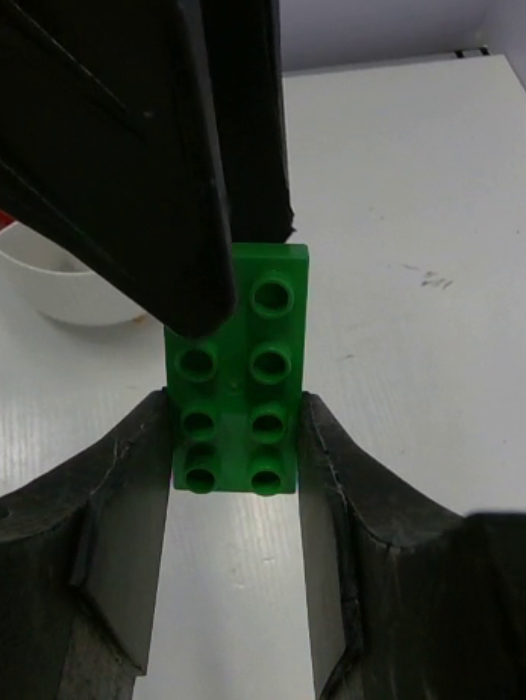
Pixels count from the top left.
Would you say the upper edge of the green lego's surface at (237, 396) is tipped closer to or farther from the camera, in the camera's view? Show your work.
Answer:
Normal (right, down, forward): [0.02, 0.49, -0.87]
Result: Closer to the camera.
